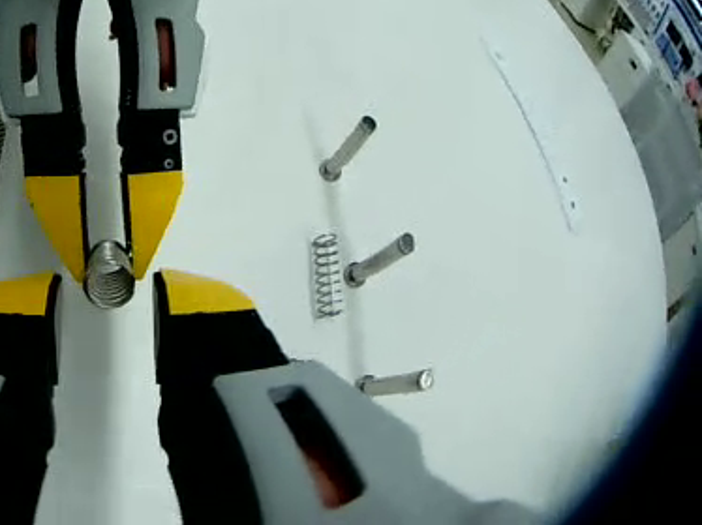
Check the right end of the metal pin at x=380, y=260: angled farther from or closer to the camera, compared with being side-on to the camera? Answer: closer
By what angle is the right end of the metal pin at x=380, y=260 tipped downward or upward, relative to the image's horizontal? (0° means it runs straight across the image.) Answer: 31° up
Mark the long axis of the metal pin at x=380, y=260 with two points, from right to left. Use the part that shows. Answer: x=413, y=239 and x=345, y=280
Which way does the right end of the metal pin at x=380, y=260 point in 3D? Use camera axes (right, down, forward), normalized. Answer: (0.51, -0.29, -0.81)
